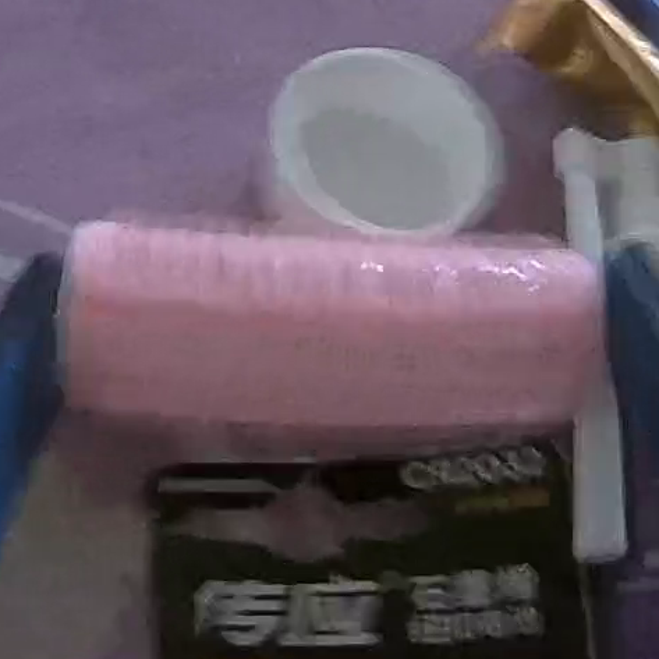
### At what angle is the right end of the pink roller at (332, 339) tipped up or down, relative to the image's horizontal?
down by 2°

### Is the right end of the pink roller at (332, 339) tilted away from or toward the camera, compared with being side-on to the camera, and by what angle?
away by 6°

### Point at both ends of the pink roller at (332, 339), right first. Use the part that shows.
(602, 337) and (61, 321)

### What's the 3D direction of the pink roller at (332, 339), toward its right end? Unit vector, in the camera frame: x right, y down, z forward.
(0.99, 0.03, 0.10)

